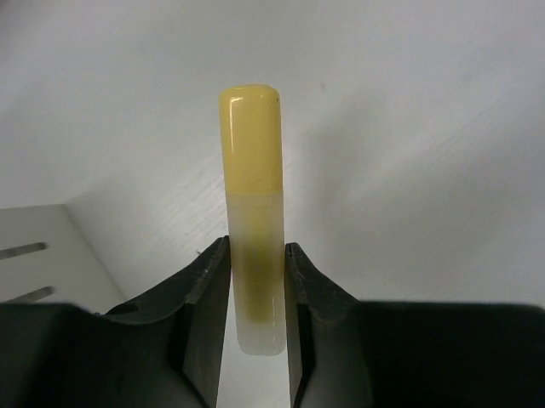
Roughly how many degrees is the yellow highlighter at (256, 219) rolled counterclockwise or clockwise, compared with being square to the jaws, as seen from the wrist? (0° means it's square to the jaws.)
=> Counterclockwise by 1 deg.
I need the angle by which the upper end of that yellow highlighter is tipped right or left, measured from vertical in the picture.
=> Left by 2 deg.
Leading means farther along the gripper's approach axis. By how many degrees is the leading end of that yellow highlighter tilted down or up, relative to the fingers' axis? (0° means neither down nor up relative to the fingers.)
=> Up by 55 deg.
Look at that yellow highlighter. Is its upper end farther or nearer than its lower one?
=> Nearer.
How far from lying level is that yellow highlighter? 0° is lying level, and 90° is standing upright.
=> 9 deg.
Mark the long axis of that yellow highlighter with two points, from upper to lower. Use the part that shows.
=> (252, 85) and (260, 355)
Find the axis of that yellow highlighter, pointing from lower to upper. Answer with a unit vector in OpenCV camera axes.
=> [-0.02, -0.97, -0.26]
